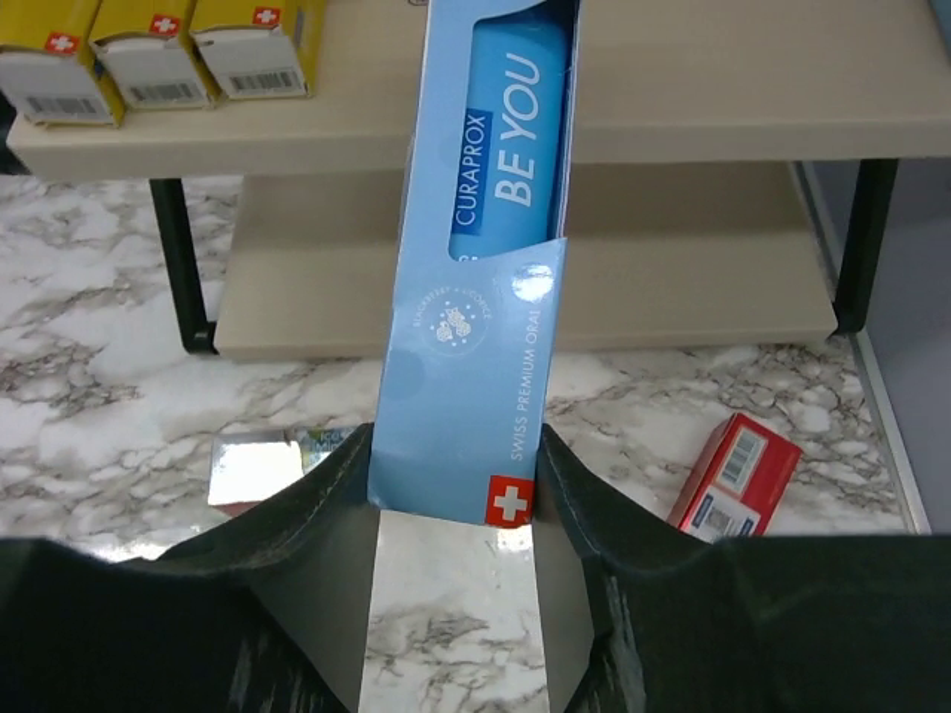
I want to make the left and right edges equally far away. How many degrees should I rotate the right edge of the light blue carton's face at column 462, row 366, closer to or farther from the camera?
turn it farther from the camera by 1°
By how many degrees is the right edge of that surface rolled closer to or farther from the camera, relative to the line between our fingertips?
0°
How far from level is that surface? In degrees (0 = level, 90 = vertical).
20°
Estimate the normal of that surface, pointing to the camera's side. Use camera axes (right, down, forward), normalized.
(0.00, -0.05, -1.00)
